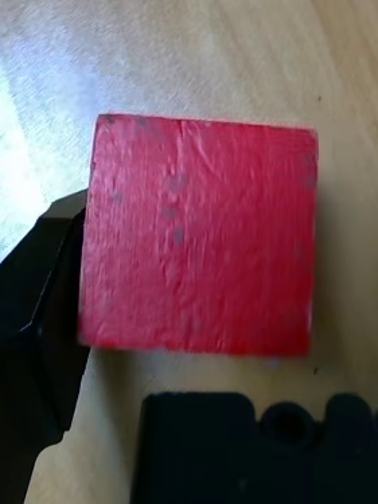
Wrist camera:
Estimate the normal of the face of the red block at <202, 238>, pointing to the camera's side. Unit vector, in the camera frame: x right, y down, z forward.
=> [-0.06, 0.05, -1.00]
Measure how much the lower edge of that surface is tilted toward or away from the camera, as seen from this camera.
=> 2 deg away from the camera
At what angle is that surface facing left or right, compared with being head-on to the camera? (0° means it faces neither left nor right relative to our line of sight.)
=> 2 deg left
